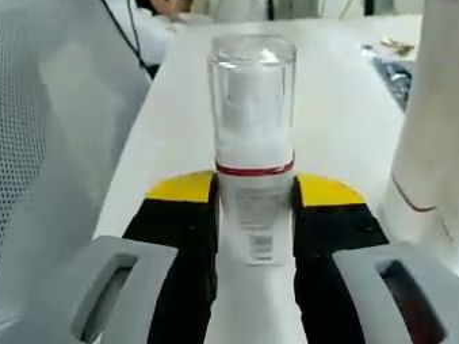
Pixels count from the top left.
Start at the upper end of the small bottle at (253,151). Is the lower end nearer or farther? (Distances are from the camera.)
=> Farther
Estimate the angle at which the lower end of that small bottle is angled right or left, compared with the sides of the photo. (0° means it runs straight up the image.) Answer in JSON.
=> {"direction": "right", "degrees": 1}
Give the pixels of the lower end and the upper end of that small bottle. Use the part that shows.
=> (256,265) and (251,35)
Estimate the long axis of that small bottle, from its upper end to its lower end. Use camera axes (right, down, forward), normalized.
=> [0.04, 0.89, 0.45]
